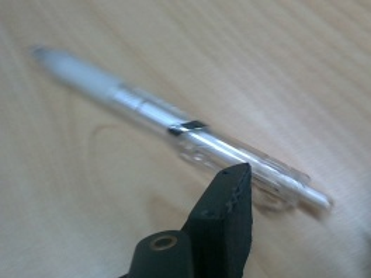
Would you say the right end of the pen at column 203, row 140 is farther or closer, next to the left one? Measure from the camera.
Closer.
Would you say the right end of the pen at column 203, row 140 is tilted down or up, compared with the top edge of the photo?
Down.
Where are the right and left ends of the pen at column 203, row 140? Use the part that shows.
column 329, row 208 and column 32, row 49
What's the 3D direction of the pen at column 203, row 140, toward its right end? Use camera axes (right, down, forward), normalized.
(0.74, 0.41, -0.54)
